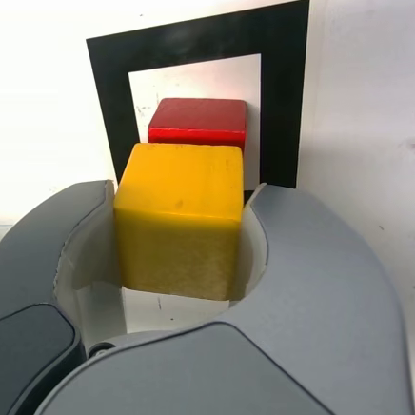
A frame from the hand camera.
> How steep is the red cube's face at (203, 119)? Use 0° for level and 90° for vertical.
90 degrees
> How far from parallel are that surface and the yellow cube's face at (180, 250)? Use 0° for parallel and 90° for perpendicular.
89 degrees
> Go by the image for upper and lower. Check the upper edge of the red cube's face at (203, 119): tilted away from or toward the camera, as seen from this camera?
away
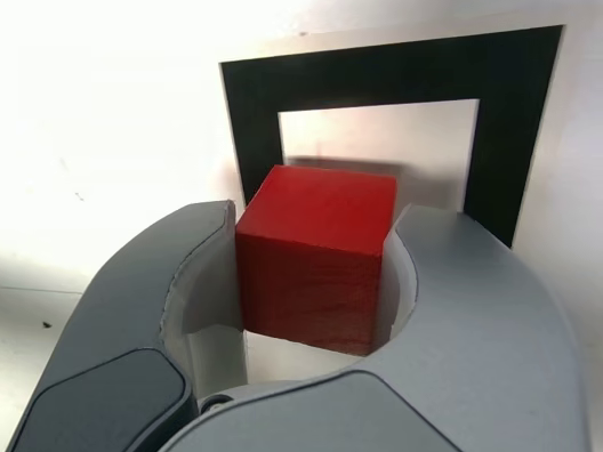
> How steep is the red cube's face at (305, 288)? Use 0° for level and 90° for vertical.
5 degrees
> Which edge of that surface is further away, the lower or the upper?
lower
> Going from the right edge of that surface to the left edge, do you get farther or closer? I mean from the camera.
farther
